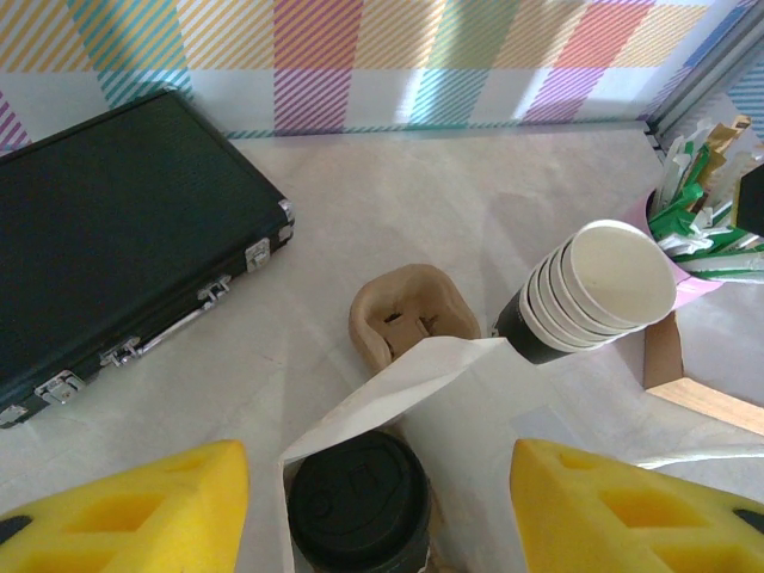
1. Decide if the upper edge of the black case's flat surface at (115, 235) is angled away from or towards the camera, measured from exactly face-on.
away
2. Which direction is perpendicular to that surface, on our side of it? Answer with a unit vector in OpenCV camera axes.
x=0.20, y=-0.44, z=-0.88
